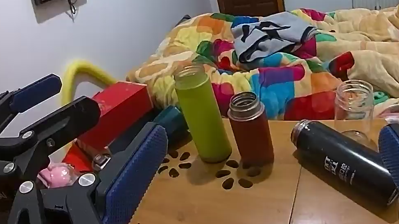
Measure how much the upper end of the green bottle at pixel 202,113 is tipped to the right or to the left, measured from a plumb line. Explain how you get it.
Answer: Ends: upper 187,64; lower 219,162
Axis, lower to upper (right, down, forward): [-0.27, -0.84, -0.47]
Up: [-0.27, -0.80, -0.54]
Result: to the right by 1°
